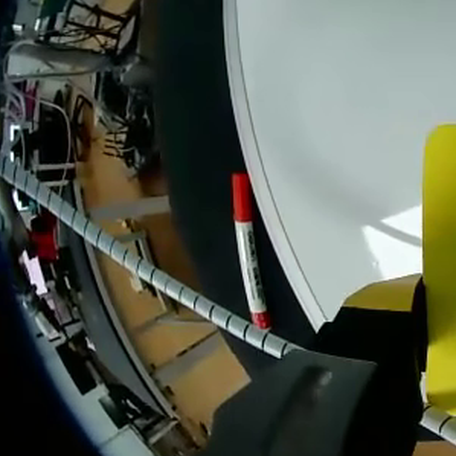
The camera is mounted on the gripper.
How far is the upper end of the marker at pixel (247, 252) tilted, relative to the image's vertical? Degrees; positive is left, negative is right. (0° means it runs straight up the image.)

8

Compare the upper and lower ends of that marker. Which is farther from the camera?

lower

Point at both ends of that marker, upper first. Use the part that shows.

(240, 174) and (263, 329)

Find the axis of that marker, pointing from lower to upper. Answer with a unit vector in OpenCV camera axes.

x=-0.08, y=-0.97, z=-0.24

